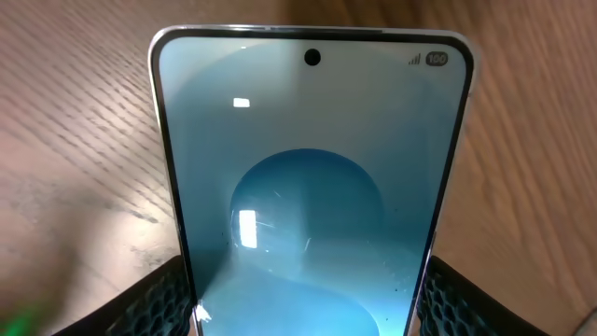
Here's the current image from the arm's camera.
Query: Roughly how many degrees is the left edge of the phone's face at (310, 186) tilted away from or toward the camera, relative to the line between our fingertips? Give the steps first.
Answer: Normal (right, down, forward): (-0.03, 0.39, -0.92)
Line between the fingertips: (1.00, 0.01, -0.01)
Result: away from the camera by 1°
